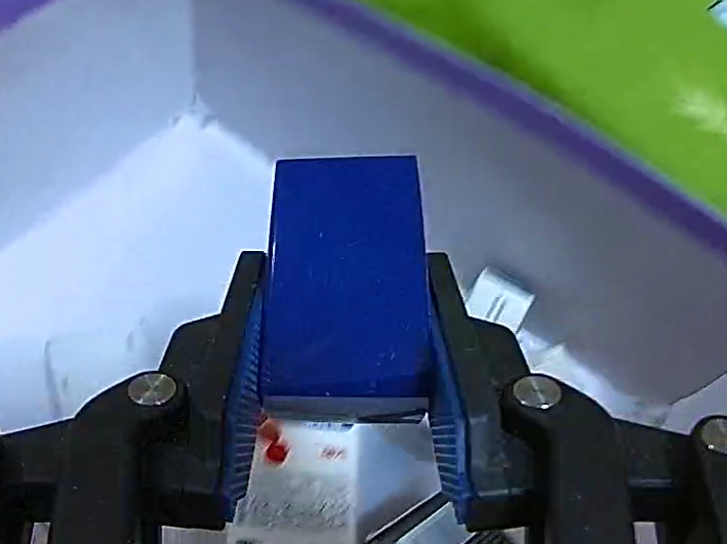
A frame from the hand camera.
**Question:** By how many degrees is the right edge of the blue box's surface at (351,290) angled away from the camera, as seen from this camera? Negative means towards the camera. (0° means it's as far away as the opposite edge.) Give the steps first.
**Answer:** Normal (right, down, forward): [-0.06, -0.42, -0.90]
Result: -5

